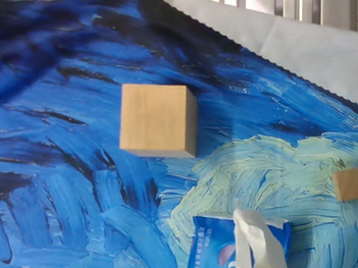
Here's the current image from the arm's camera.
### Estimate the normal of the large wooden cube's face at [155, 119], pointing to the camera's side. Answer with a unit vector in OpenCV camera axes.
x=-0.18, y=-0.19, z=-0.97

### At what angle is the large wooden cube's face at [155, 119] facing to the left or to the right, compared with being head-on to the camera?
Left by 13 deg.

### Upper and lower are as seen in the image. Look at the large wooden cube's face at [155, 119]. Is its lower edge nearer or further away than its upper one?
Nearer.

